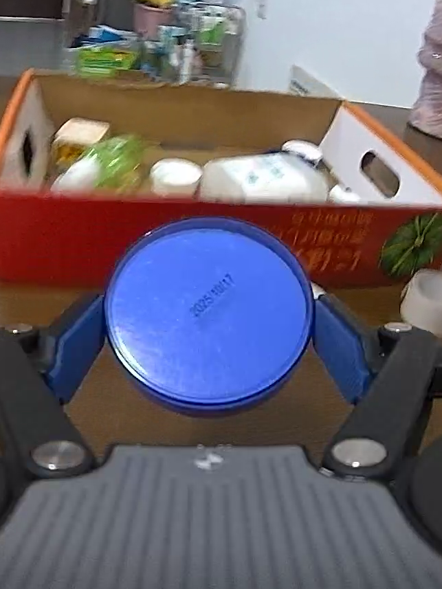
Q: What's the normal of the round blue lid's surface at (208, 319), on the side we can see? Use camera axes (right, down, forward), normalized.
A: (0.05, -0.45, -0.89)
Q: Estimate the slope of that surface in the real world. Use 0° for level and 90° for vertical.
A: 25 degrees
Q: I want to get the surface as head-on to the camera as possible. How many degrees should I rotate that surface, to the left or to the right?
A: Turn it 2 degrees left
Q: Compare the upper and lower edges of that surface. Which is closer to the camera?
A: Lower
